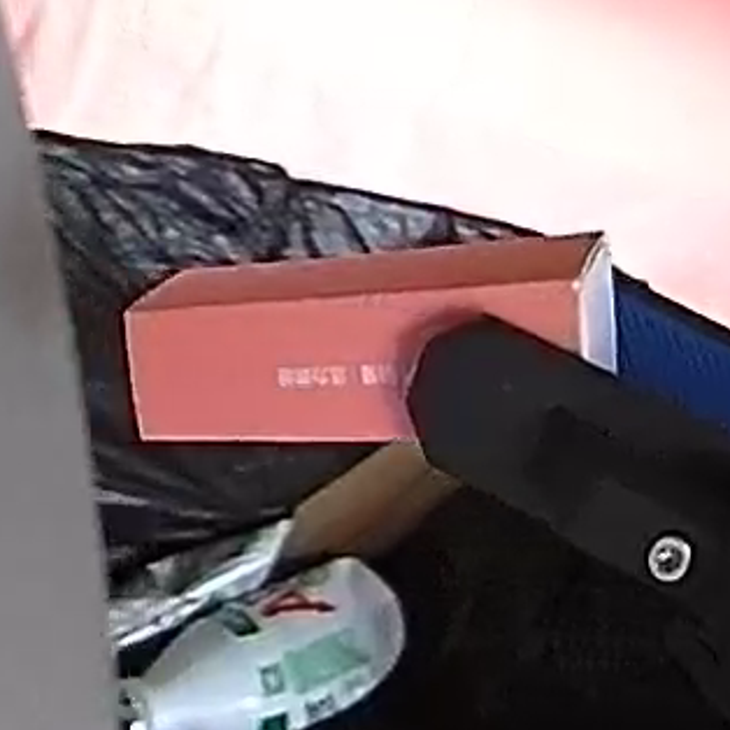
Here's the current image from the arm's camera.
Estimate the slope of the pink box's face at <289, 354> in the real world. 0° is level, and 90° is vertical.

78°

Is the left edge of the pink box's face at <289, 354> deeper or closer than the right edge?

deeper

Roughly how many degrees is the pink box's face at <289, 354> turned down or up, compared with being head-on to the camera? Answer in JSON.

{"direction": "down", "degrees": 18}

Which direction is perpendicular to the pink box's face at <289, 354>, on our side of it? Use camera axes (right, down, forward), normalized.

[-0.33, 0.29, -0.90]

